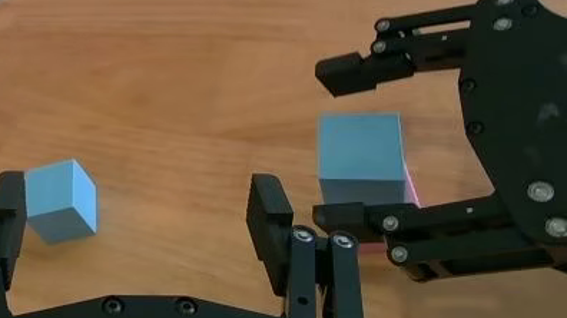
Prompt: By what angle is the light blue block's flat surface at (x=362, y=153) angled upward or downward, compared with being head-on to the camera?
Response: 32 degrees up

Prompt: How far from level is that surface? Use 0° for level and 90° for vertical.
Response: 1 degree

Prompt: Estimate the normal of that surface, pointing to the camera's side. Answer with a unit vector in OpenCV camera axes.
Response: (-0.15, -0.53, -0.84)

